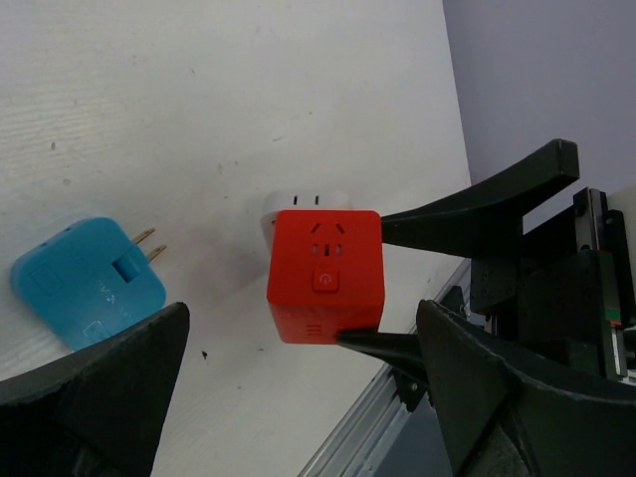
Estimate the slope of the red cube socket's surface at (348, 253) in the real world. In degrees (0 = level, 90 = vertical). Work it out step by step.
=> Normal (right, down, forward): (-0.03, -0.55, -0.84)
Up: (0.75, 0.00, -0.66)
Result: 58 degrees
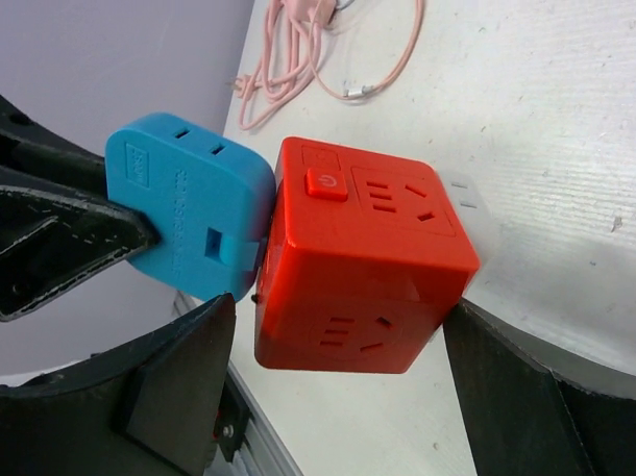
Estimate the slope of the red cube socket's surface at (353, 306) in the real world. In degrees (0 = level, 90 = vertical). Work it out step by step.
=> Normal (right, down, forward): (0.07, 0.65, -0.76)
Up: (-0.84, -0.16, -0.52)
Result: 77 degrees
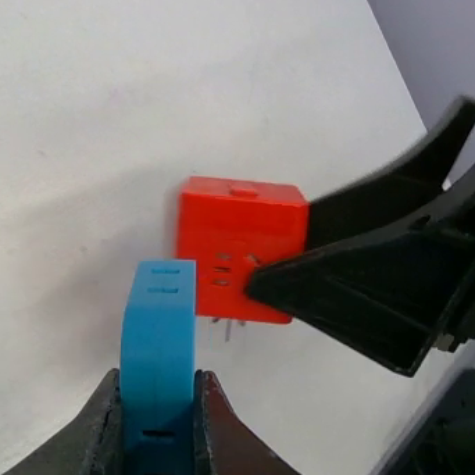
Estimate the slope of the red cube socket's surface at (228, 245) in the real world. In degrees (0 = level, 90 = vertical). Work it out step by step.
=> Normal (right, down, forward): (-0.03, 0.19, -0.98)
Up: (0.64, -0.27, -0.73)
Result: 50 degrees
